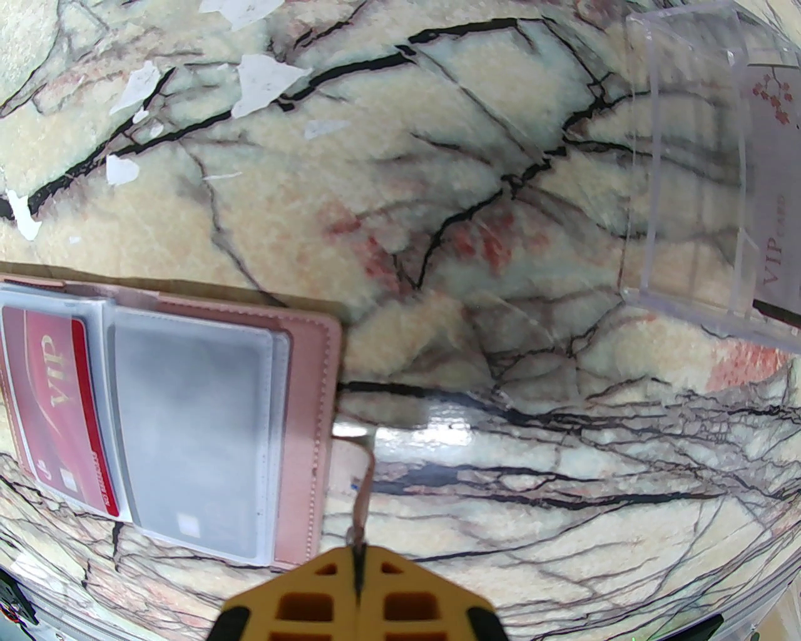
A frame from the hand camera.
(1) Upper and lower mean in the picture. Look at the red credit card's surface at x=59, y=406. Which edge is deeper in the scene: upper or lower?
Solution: Lower
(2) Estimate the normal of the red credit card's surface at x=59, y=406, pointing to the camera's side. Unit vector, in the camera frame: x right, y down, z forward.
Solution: (-0.01, 0.24, -0.97)
